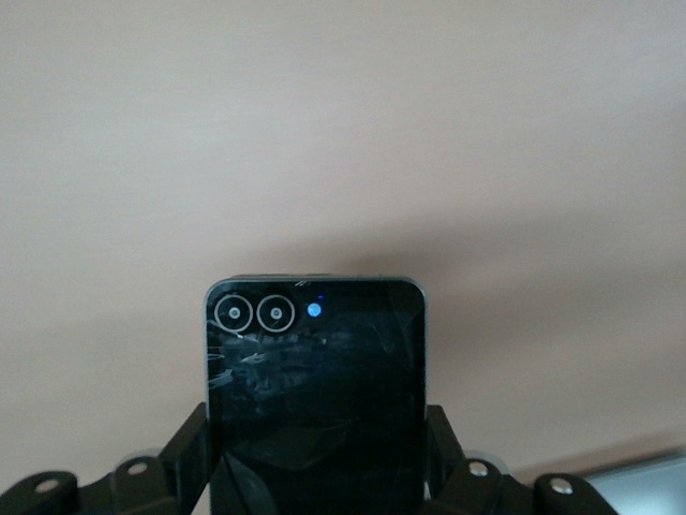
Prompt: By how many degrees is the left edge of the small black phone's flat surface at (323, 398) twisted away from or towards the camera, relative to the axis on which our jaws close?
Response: towards the camera by 2°

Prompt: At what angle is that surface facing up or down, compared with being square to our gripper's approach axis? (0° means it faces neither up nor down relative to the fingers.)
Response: up by 5°

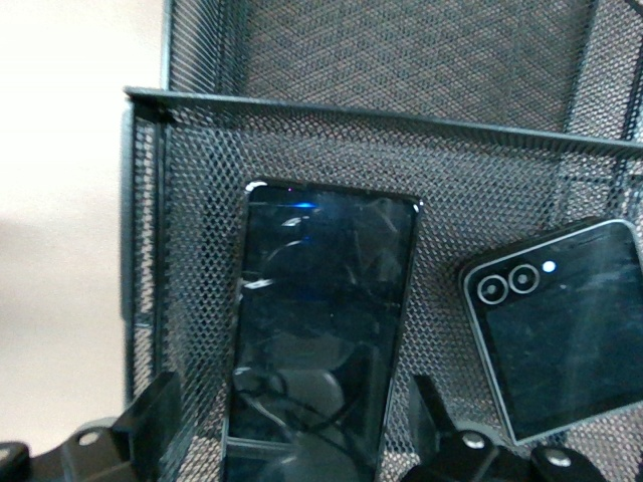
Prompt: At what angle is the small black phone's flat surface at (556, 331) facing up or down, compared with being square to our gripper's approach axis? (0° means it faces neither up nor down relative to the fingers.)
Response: down by 2°

